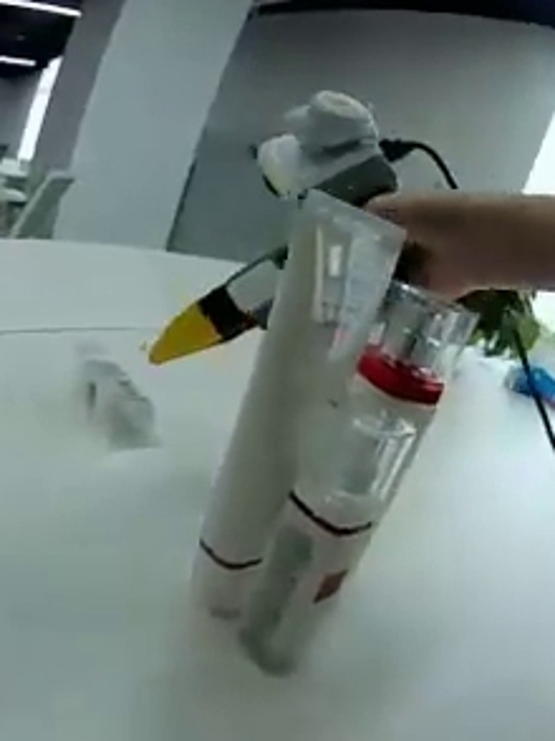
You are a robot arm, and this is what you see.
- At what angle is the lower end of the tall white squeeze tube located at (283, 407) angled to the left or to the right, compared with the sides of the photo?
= Left by 23°
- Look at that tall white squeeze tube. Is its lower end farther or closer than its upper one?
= Farther
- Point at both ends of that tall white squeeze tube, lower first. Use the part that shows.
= (201, 609) and (367, 210)
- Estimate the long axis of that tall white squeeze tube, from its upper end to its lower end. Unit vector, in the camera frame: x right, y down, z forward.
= [-0.36, 0.90, 0.24]
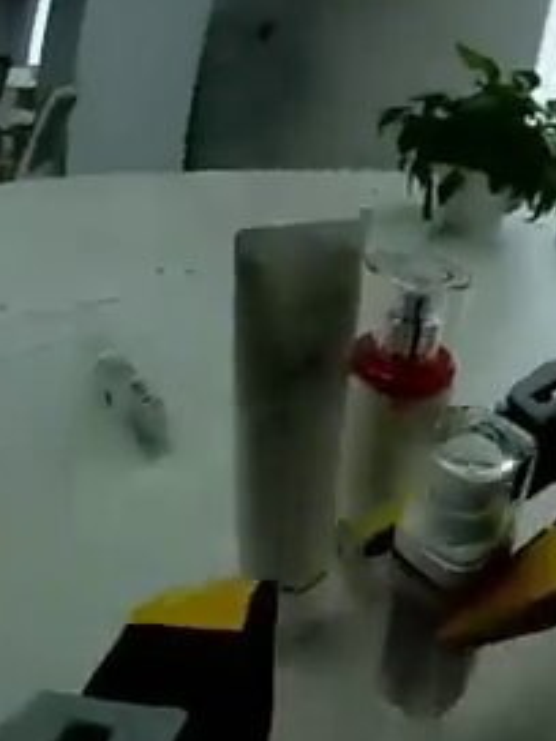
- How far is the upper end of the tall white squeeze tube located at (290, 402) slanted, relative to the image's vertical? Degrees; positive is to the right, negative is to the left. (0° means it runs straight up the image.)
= 4
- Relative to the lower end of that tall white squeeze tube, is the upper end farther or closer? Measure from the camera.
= Closer
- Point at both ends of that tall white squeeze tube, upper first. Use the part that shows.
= (308, 215) and (285, 589)
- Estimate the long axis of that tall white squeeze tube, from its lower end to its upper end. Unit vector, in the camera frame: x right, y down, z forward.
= [0.07, -0.91, -0.42]
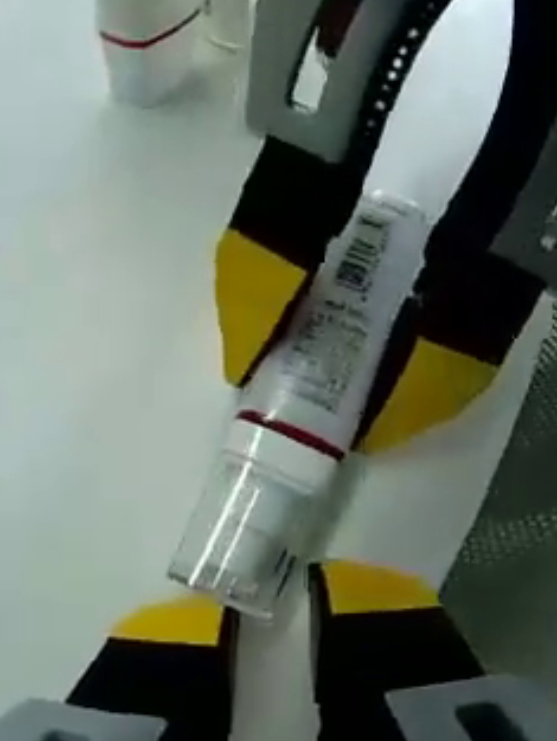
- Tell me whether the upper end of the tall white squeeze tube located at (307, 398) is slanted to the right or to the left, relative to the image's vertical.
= Right
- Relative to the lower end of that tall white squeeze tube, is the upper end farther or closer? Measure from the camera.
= Farther
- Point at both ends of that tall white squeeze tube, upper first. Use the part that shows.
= (392, 194) and (213, 598)
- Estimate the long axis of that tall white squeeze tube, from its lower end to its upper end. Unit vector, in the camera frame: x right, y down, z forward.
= [0.40, -0.87, 0.29]
